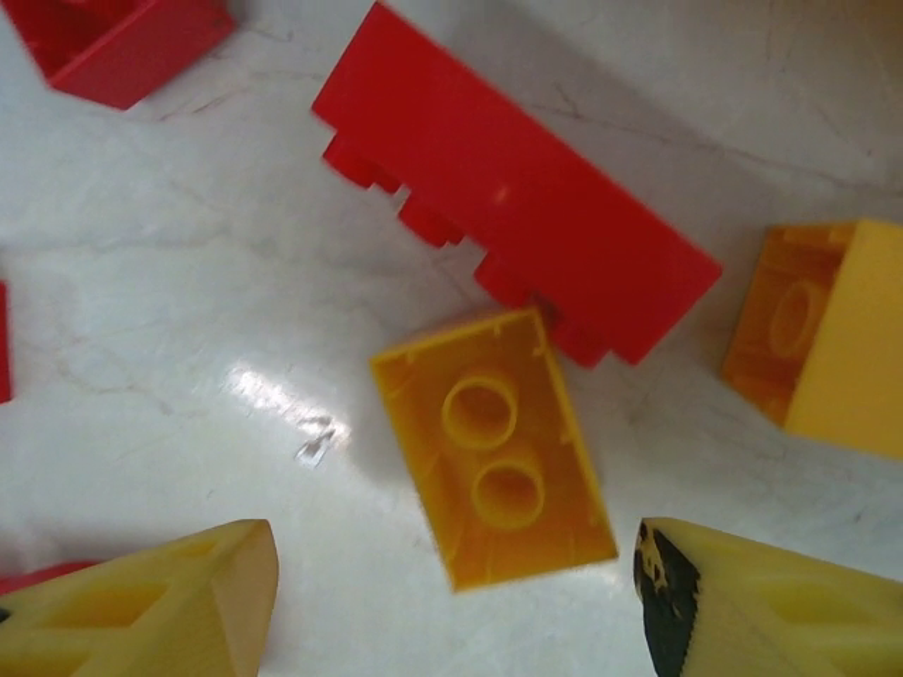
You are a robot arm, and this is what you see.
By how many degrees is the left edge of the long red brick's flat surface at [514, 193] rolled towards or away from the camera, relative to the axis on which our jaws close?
Away from the camera by 10°

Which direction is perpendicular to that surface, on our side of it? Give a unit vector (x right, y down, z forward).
x=-0.17, y=0.18, z=-0.97

